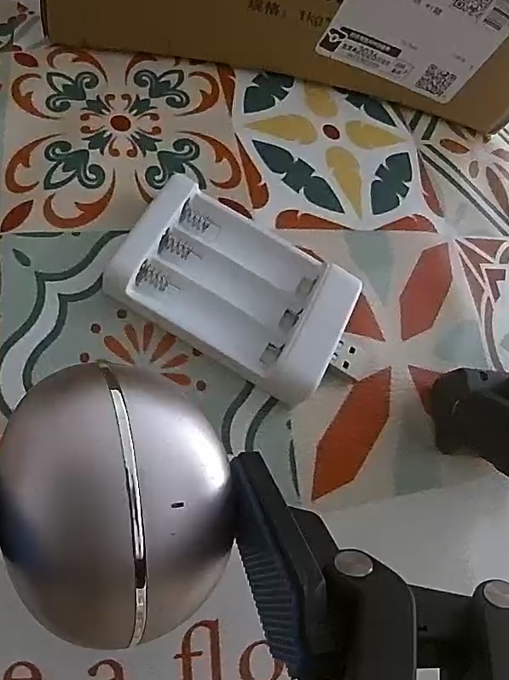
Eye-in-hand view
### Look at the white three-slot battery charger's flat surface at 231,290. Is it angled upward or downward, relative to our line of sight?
up

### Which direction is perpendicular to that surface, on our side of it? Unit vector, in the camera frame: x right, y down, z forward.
[0.27, -0.32, -0.91]

